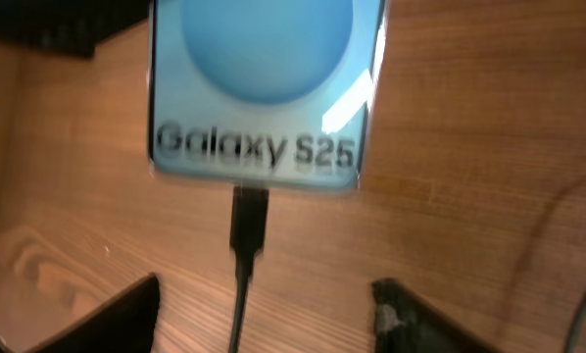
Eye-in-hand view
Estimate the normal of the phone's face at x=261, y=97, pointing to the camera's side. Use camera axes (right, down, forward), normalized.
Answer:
(0.00, 0.15, -0.99)
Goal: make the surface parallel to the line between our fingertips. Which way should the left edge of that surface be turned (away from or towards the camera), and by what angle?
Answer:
turn it 4° towards the camera
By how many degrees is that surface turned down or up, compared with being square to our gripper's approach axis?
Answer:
16° up
